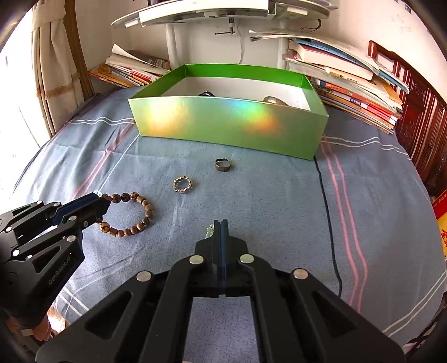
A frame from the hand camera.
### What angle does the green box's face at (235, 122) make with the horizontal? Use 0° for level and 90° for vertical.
89°

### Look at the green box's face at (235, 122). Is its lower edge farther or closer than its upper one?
Farther

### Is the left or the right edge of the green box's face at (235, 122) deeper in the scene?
The left edge

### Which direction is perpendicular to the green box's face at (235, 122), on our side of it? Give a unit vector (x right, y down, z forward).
x=-0.25, y=0.77, z=-0.59

